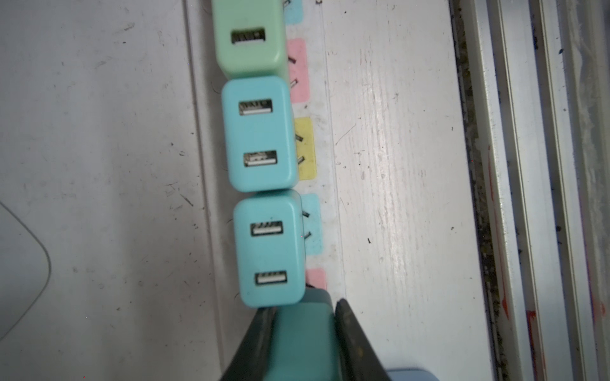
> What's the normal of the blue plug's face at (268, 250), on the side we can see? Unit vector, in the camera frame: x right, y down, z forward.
x=0.04, y=0.05, z=-1.00
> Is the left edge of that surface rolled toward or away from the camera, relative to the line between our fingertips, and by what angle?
Toward by 1°.
